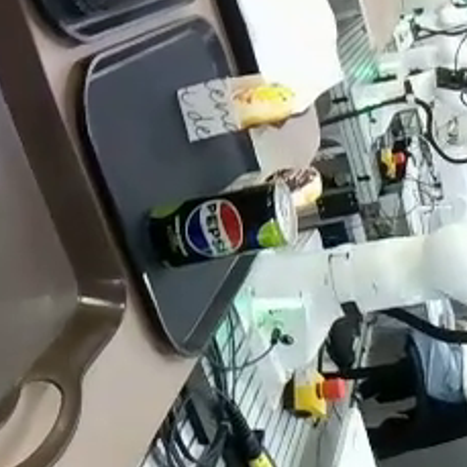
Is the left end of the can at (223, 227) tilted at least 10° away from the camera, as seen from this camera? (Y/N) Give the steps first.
Ends: left (151, 243); right (295, 211)
Axis, right to left (right, down, forward): (-0.92, 0.20, 0.32)
Result: Y

